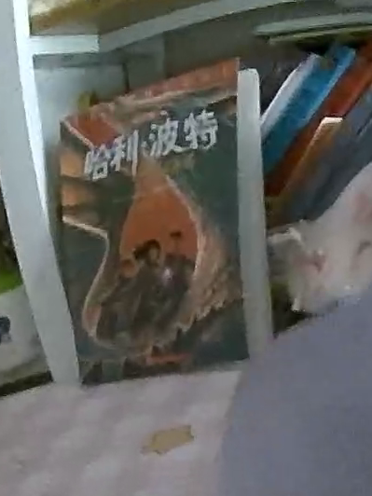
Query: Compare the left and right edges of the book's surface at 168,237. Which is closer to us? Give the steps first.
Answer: Normal (right, down, forward): x=-0.54, y=0.03, z=-0.84
Result: Right.
